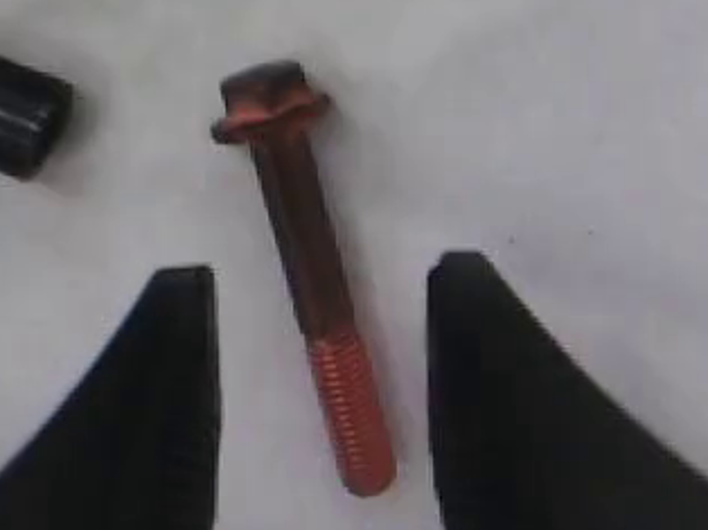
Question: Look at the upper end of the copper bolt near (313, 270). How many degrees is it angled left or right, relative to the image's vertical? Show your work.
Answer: Ends: upper (257, 67); lower (376, 494)
Result: 16° left

